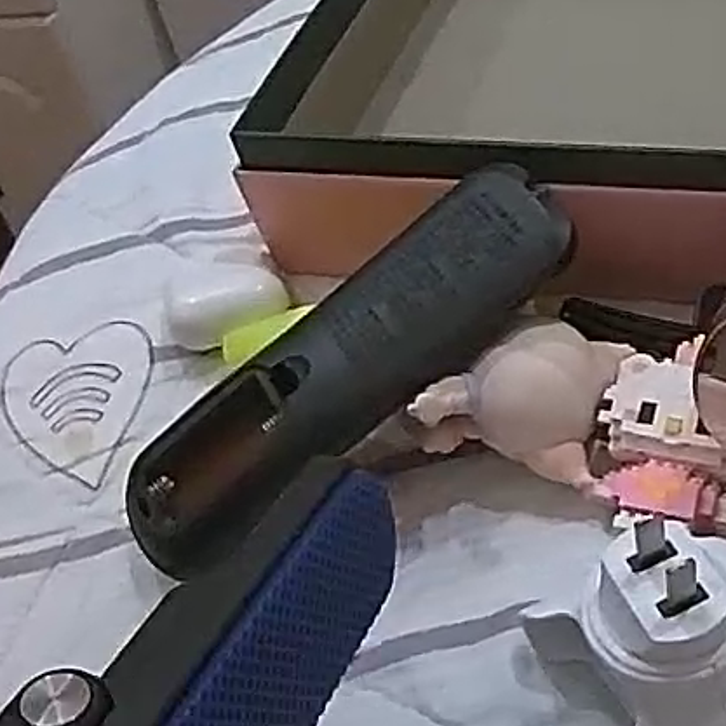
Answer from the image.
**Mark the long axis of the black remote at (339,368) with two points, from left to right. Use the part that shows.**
(138,546) and (548,194)

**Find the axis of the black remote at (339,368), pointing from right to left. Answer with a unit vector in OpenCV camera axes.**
[-0.77, 0.64, 0.05]

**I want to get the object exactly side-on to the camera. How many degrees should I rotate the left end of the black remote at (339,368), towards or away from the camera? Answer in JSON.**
{"turn": "towards", "degrees": 4}

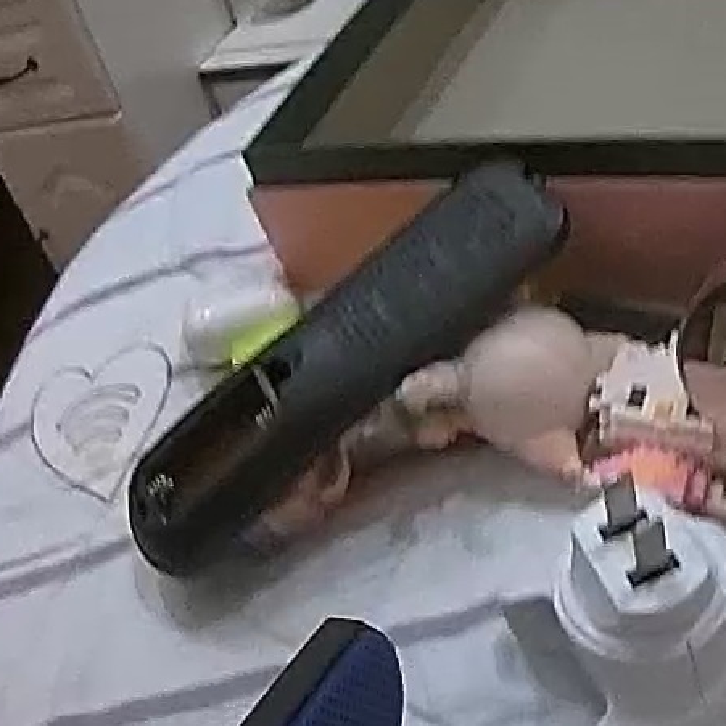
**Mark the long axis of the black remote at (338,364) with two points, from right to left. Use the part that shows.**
(550,188) and (138,551)

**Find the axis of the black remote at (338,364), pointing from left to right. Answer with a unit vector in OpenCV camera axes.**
[0.76, -0.64, -0.07]

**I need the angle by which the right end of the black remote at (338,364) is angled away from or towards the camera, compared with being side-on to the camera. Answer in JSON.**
{"direction": "towards", "degrees": 6}

